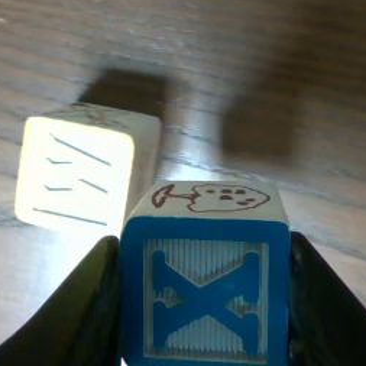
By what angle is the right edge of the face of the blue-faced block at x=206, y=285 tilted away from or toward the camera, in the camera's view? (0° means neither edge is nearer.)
3 degrees toward
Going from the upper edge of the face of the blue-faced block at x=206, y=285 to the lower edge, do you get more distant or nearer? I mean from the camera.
more distant
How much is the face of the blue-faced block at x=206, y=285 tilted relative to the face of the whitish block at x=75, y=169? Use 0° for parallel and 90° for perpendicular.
7 degrees
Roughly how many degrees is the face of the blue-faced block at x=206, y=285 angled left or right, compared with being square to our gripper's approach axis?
3 degrees left
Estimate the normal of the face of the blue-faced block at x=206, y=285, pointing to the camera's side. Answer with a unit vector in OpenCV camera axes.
x=-0.09, y=0.22, z=-0.97
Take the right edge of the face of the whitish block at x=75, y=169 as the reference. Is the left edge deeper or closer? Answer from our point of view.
deeper
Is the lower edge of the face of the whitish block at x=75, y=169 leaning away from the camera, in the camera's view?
yes
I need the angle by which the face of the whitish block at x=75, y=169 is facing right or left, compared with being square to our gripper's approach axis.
11 degrees left
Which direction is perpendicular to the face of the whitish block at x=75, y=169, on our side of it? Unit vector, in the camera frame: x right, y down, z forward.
x=-0.21, y=0.25, z=-0.95
